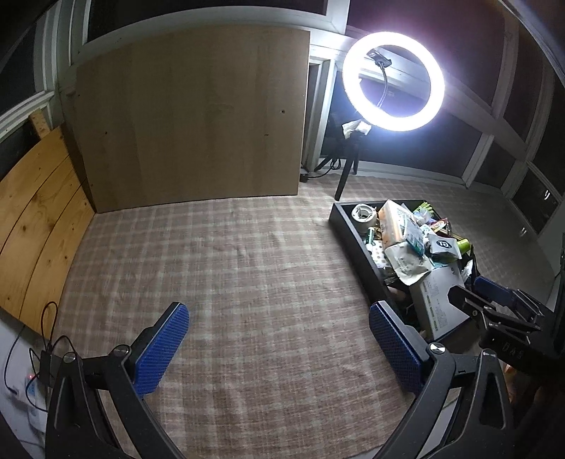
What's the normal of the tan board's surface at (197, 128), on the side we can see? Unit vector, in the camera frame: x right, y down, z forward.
(0.20, 0.55, -0.81)
